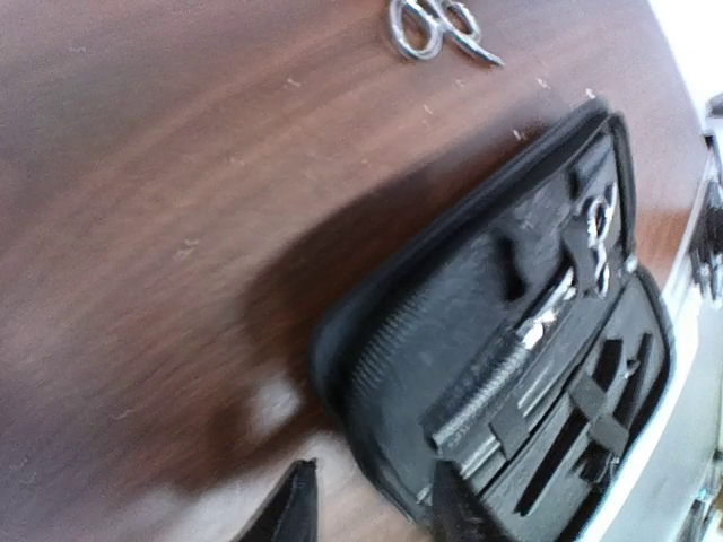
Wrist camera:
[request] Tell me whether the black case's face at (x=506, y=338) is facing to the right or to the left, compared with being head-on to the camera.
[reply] To the right.
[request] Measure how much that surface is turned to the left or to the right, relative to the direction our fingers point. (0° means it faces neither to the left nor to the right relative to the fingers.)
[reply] To the right by 32 deg.
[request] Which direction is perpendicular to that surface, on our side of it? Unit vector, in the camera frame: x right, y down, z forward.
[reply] (0.47, 0.03, -0.88)
